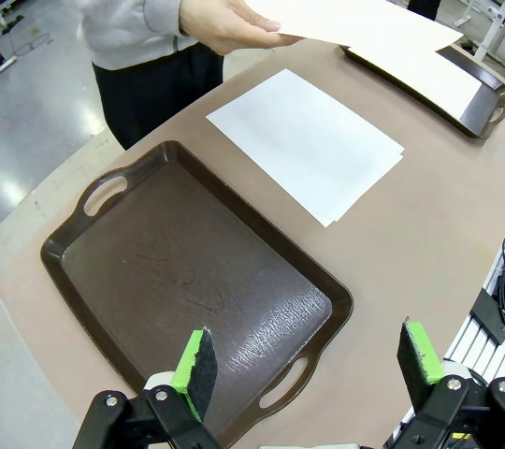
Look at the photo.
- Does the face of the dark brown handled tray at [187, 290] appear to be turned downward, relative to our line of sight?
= no
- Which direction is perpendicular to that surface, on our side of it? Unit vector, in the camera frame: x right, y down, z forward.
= (-0.01, -0.42, -0.91)
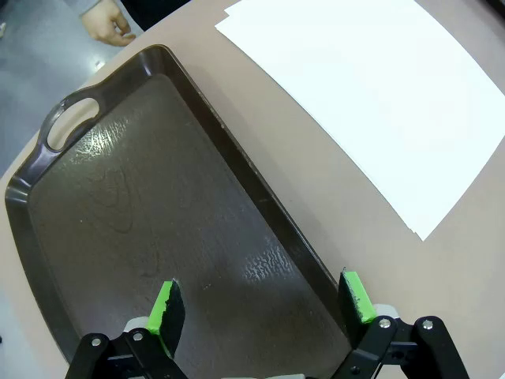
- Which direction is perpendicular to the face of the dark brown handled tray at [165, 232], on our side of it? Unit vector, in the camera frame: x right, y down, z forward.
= (-0.14, -0.15, -0.98)
